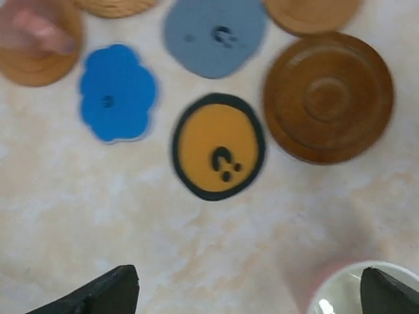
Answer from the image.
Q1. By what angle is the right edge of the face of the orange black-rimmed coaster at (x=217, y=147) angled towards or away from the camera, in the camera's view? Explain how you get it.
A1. Normal (right, down, forward): [-0.14, -0.19, -0.97]
Result: towards the camera by 7 degrees

